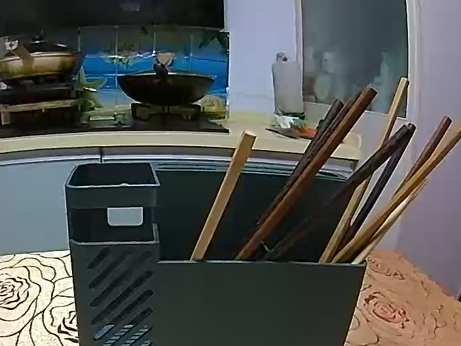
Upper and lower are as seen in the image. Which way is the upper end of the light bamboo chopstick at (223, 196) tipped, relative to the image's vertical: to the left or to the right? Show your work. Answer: Ends: upper (250, 131); lower (194, 261)
Result: Right
